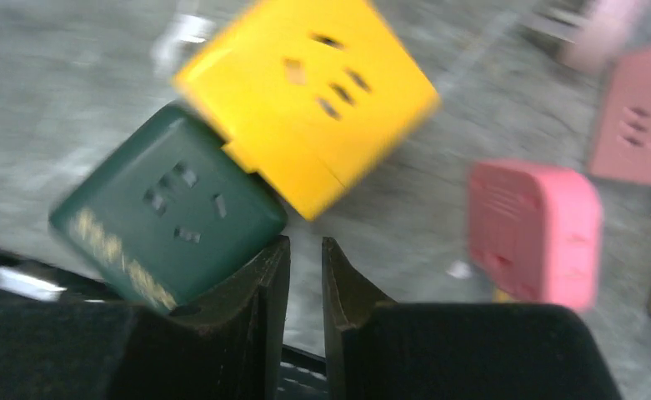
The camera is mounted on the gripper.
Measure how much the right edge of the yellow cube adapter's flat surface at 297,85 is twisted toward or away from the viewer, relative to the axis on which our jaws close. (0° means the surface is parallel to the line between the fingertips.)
Away from the viewer by 6 degrees
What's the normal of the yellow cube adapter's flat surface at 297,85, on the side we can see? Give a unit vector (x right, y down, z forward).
[0.12, 0.17, -0.98]
